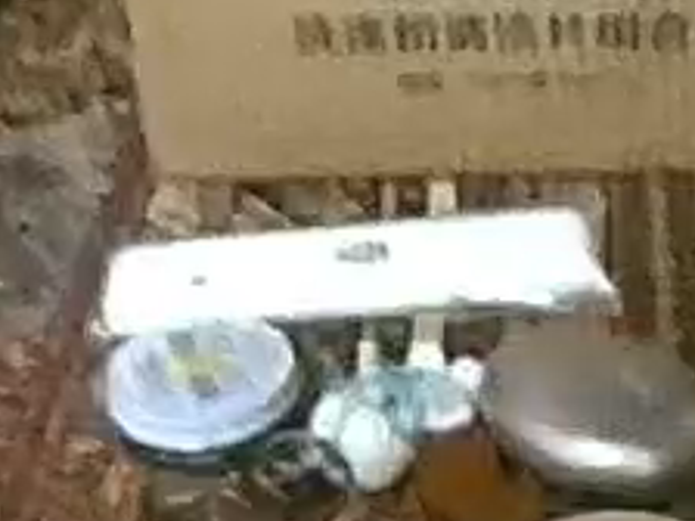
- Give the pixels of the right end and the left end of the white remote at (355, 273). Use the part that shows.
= (612, 252) and (98, 294)
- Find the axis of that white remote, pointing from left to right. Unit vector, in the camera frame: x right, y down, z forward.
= [1.00, -0.08, -0.03]
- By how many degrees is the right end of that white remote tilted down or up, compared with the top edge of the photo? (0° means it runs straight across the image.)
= up by 5°
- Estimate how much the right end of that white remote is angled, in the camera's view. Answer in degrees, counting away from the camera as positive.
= -2
